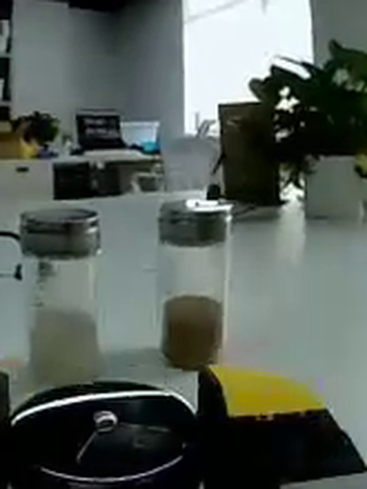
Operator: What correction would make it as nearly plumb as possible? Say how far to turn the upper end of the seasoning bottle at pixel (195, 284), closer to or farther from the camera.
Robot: 0°
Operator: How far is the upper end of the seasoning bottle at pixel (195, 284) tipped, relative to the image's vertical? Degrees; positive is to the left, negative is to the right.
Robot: -3
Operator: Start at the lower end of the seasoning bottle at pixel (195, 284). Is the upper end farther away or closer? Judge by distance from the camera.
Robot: closer
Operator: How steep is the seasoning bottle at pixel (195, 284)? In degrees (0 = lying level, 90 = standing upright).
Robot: 89°
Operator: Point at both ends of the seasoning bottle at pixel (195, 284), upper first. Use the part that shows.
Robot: (198, 201) and (190, 367)
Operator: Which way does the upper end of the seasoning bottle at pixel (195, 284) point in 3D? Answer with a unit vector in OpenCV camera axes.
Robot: [0.02, -0.97, -0.24]
